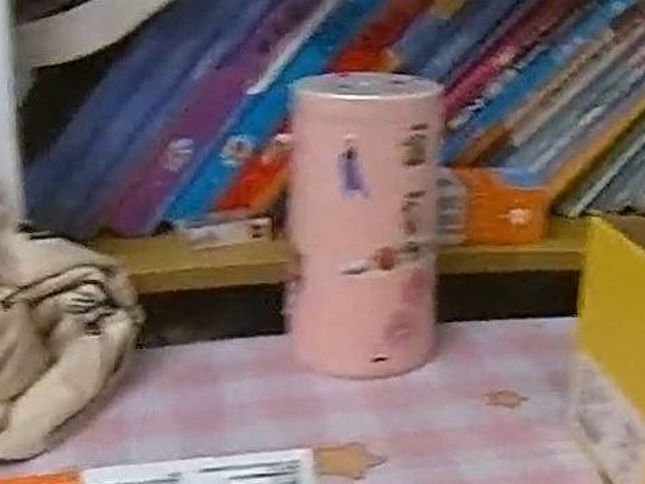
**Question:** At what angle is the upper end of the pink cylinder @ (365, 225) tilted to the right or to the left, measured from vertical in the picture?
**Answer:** 0 degrees.

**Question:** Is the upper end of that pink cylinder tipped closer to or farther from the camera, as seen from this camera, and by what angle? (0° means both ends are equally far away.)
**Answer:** 17 degrees closer to the camera.

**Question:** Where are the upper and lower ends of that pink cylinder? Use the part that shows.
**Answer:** (368, 73) and (365, 377)

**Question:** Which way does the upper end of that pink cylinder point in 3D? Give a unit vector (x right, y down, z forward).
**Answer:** (-0.02, -0.95, -0.30)

